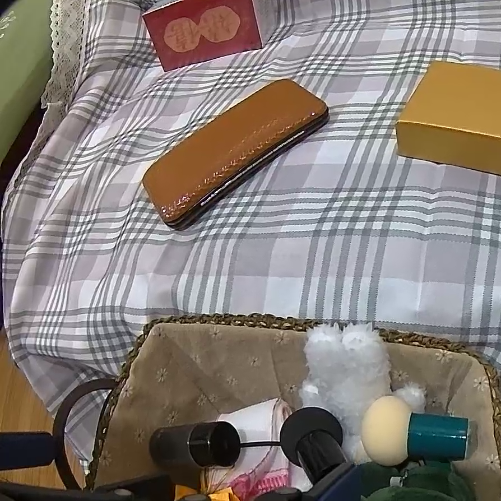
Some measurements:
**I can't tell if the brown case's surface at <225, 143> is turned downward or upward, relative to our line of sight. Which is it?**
Upward

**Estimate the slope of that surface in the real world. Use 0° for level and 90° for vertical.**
5°

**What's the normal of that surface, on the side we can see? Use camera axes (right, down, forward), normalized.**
x=-0.35, y=-0.51, z=-0.79

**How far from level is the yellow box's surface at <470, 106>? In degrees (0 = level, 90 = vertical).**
3°

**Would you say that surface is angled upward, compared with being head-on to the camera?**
Yep

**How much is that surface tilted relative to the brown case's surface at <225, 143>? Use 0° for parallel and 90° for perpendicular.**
4°

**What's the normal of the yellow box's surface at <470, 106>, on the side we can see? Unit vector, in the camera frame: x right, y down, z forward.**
x=-0.41, y=-0.51, z=-0.76

